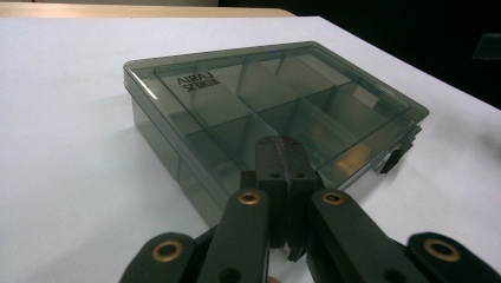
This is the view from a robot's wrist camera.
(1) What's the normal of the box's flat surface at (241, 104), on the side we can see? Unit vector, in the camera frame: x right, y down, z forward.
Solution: x=0.23, y=-0.73, z=-0.64
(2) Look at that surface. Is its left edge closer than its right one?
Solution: Yes.
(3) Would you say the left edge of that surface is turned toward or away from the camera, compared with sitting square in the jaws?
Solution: Toward the camera.
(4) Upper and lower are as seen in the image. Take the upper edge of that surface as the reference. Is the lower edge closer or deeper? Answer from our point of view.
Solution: Closer.
